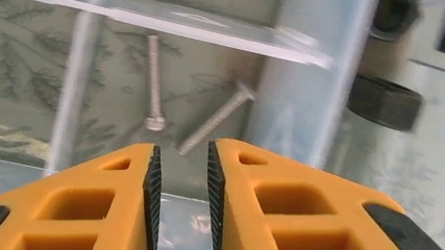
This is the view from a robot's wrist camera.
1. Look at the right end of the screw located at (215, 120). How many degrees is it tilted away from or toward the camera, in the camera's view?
8° toward
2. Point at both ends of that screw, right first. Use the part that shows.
(249, 88) and (179, 153)
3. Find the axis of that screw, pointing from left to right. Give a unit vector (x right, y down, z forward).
(0.73, -0.67, -0.12)
